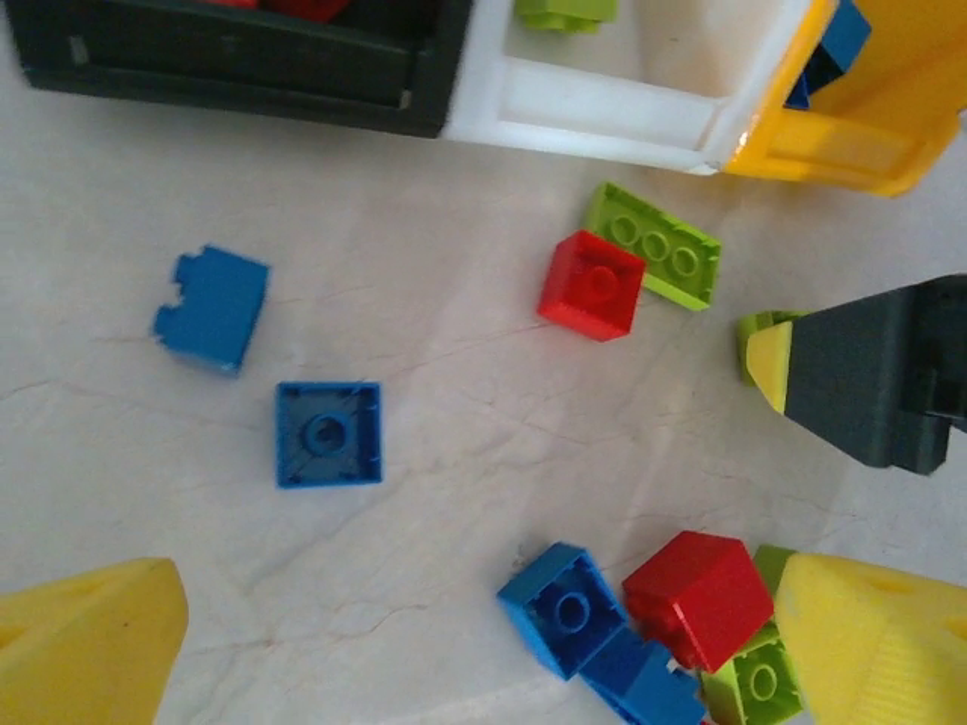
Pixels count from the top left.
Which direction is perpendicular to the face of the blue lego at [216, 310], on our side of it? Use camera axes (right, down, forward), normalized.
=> x=0.35, y=-0.14, z=-0.93
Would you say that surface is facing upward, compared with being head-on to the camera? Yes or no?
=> yes
